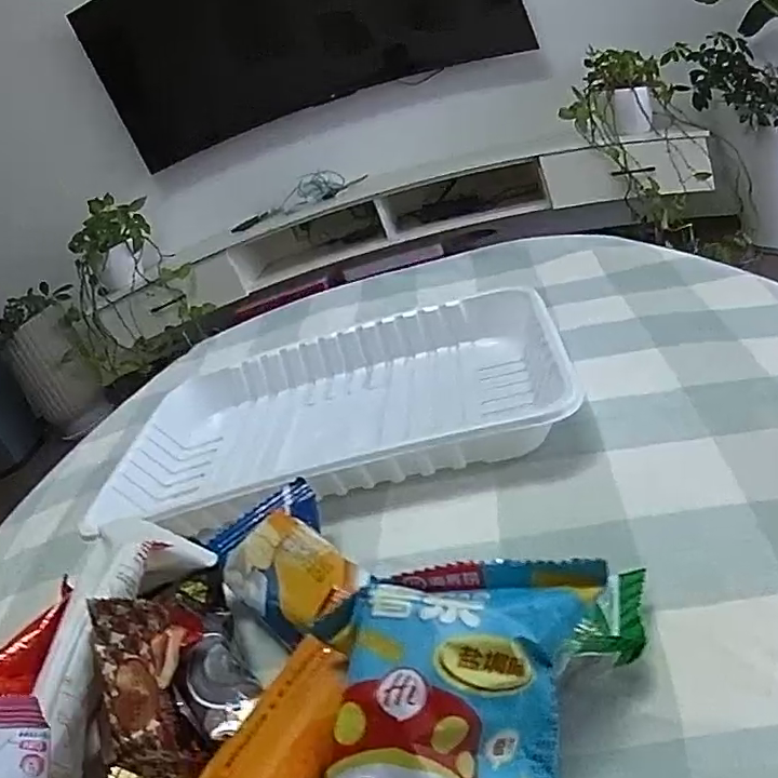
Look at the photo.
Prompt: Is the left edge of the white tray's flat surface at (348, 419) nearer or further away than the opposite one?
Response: further away

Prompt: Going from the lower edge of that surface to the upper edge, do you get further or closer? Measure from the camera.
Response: further

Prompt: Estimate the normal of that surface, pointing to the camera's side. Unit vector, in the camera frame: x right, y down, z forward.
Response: [-0.31, -0.86, -0.40]

